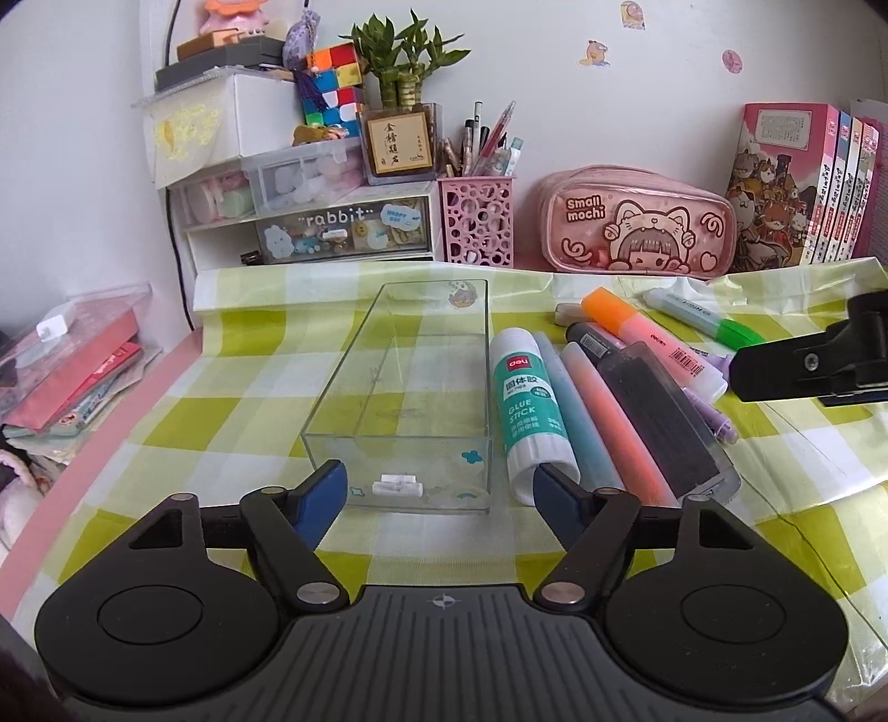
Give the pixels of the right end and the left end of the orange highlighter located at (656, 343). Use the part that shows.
(722, 396) and (586, 293)
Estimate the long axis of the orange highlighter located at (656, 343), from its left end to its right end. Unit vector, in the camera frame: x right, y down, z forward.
[0.45, 0.55, -0.71]
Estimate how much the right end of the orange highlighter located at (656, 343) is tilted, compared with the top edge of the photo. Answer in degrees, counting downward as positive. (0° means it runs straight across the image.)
37
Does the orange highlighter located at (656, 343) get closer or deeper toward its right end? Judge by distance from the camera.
Closer.
